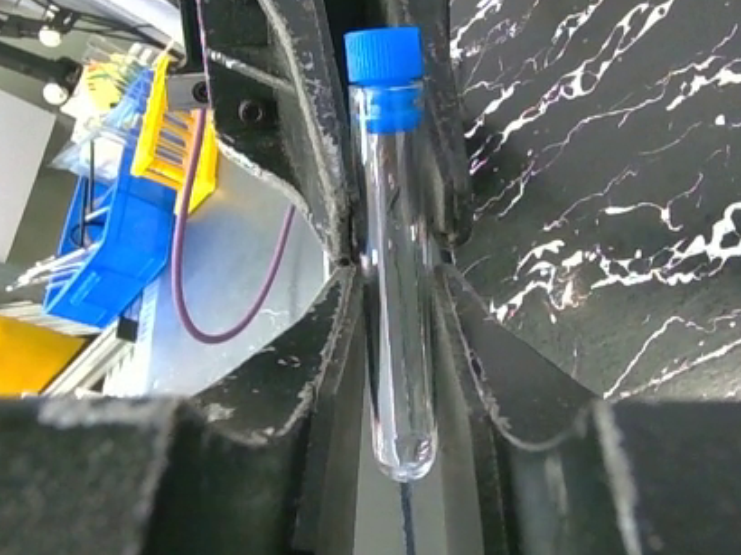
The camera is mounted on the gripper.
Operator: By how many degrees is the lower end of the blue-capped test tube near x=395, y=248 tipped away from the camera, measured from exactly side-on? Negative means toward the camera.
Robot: 21
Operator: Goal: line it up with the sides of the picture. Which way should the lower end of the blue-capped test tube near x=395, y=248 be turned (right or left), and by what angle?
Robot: Turn it left by 3 degrees.
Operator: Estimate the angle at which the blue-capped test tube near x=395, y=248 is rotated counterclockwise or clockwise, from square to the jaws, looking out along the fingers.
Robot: Counterclockwise by 3 degrees.
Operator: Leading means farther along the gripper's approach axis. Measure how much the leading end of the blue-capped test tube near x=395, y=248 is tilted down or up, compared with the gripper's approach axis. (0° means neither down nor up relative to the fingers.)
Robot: Up by 54 degrees.
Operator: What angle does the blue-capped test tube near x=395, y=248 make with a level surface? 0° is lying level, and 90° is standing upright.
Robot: 34 degrees.
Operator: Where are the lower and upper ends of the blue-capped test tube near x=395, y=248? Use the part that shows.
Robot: x=408, y=481 and x=382, y=28
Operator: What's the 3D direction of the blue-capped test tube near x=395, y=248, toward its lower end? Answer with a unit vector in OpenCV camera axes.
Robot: x=0.07, y=0.93, z=0.37
